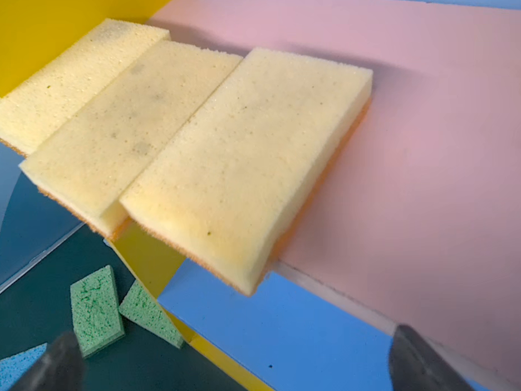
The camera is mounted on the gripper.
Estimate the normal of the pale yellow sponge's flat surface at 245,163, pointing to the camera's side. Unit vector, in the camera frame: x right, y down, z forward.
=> (-0.15, -0.59, -0.80)
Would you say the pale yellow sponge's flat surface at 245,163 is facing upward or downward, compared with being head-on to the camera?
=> upward
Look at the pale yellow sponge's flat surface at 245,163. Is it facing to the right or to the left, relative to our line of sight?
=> to the left
